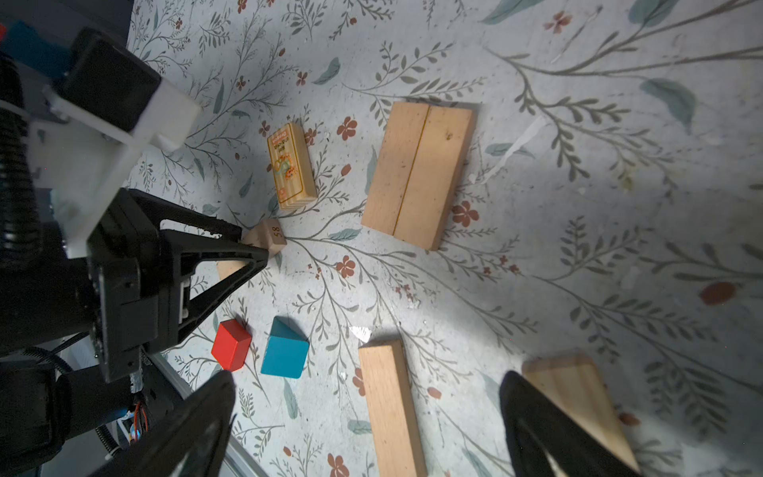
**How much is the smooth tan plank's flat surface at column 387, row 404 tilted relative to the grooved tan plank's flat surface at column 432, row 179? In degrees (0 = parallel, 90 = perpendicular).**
0°.

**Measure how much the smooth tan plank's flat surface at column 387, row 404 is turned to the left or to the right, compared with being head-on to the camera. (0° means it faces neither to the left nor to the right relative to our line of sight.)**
Left by 28°.

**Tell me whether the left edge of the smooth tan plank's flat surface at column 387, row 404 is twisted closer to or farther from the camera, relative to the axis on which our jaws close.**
Farther.

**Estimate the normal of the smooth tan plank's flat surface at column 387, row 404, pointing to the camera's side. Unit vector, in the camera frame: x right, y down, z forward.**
[-0.44, -0.03, -0.90]

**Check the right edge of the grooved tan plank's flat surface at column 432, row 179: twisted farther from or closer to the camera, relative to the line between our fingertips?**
Closer.

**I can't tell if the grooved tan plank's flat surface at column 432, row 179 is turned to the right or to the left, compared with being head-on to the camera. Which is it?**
Left.

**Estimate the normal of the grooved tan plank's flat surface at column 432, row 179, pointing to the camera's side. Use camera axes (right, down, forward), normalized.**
[-0.43, -0.04, -0.90]

